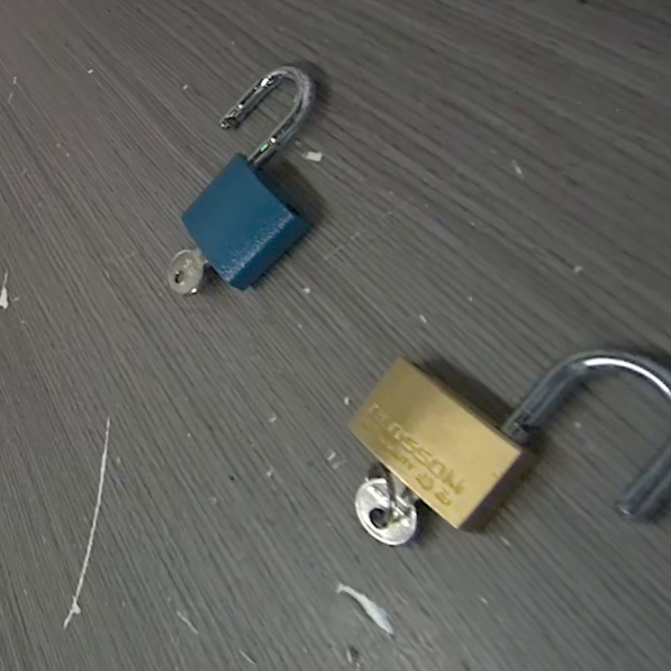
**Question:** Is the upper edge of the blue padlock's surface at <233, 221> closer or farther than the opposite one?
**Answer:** farther

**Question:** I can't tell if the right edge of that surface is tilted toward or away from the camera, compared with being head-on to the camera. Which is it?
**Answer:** toward

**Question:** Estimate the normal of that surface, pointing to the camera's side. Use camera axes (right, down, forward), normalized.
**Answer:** x=-0.52, y=-0.20, z=-0.83

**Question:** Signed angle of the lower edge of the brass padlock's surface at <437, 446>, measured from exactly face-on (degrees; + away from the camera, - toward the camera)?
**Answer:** -10

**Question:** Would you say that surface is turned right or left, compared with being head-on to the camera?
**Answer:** left

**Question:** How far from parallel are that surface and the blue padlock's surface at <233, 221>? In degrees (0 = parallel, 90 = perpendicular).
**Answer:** 1 deg

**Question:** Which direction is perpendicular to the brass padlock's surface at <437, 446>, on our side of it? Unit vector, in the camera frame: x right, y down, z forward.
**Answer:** x=-0.53, y=-0.21, z=-0.82

